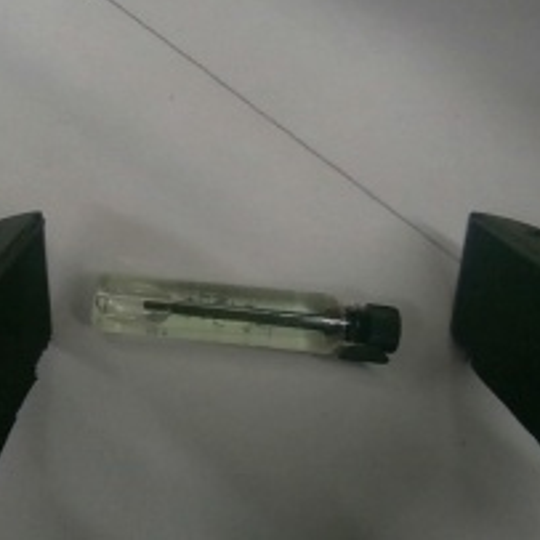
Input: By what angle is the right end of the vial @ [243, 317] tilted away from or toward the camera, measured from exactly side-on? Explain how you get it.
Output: Ends: right [400, 334]; left [93, 301]
Axis, left to right (right, down, forward): [1.00, 0.09, -0.01]
Result: 3 degrees toward the camera
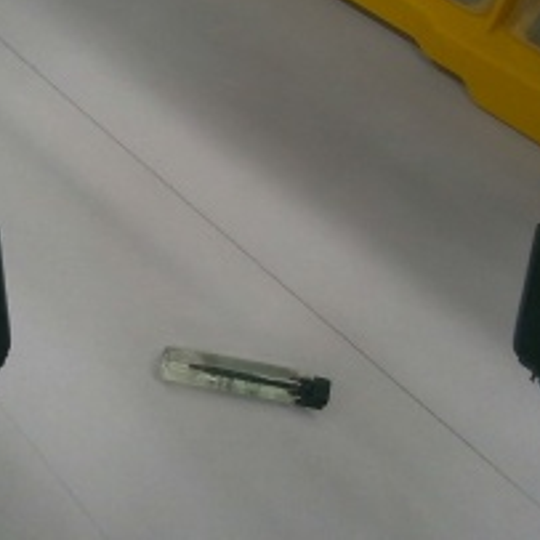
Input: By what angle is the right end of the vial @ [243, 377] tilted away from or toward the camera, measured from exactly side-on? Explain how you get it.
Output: Ends: right [329, 394]; left [160, 361]
Axis, left to right (right, down, forward): [0.98, 0.14, -0.13]
Result: 9 degrees toward the camera
